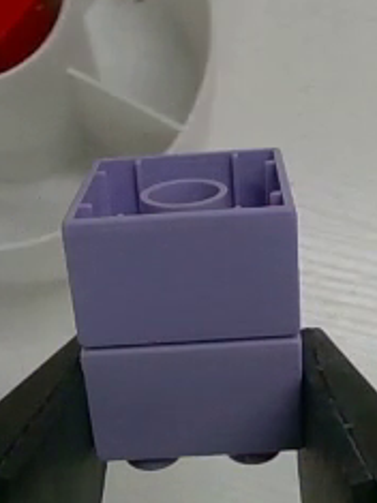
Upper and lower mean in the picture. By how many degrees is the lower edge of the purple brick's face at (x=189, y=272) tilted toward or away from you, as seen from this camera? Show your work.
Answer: Normal (right, down, forward): x=-0.05, y=0.38, z=-0.93
Result: 24 degrees away.
